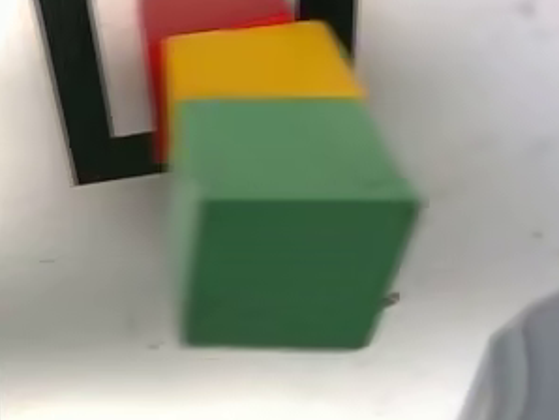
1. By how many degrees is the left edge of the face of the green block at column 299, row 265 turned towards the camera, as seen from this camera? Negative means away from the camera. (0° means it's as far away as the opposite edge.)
10
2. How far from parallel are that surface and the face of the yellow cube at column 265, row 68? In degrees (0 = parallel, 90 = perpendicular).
88°
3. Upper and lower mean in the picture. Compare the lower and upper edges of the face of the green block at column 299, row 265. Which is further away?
Lower
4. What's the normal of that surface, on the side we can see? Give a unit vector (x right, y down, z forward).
[0.12, 0.55, -0.83]
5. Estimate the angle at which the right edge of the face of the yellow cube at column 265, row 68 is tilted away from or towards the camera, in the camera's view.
2° away
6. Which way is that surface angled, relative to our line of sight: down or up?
Up
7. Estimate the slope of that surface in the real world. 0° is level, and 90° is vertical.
89°
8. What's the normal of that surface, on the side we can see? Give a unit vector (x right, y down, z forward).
[0.05, -0.82, -0.57]
